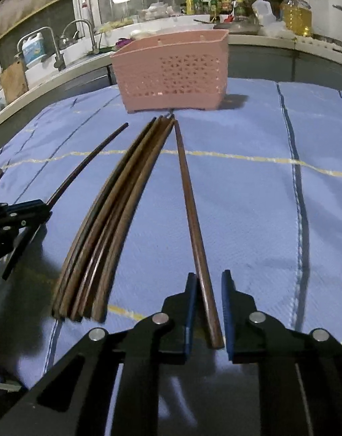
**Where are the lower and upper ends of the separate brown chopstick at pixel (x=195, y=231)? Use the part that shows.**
(x=219, y=349) and (x=175, y=113)

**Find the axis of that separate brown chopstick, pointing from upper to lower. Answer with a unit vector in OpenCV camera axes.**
(0.08, 0.78, -0.62)

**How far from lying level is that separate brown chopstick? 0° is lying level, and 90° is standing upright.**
1°.

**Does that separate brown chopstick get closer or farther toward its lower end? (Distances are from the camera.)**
Closer.

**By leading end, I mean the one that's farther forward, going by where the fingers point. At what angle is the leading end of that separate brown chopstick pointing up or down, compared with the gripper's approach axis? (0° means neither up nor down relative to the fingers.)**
Up by 41°.

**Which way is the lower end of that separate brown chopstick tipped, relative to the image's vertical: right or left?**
Right.

